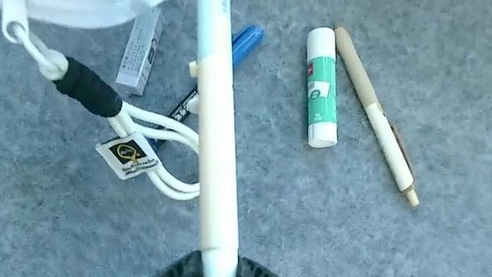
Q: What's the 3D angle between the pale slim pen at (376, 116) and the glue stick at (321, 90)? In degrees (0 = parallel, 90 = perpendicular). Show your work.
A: Ends: upper (335, 24); lower (417, 205)
Axis, lower to upper (right, down, forward): (-0.37, -0.90, 0.24)
Other ends: upper (320, 27); lower (323, 147)
Other axis, lower to upper: (0.00, -0.96, 0.30)
Result: 22°.
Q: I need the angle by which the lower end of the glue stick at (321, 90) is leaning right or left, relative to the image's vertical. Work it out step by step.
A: Ends: lower (323, 147); upper (320, 27)
Result: Right by 2°.
